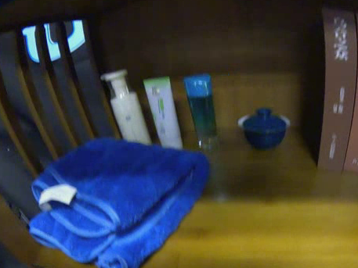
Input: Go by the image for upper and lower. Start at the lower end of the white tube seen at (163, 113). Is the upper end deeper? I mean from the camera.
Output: No.
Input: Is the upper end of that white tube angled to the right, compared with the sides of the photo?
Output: No.
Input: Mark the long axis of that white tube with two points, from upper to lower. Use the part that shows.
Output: (154, 77) and (173, 150)
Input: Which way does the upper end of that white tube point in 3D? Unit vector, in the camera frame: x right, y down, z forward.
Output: [-0.22, -0.94, -0.28]
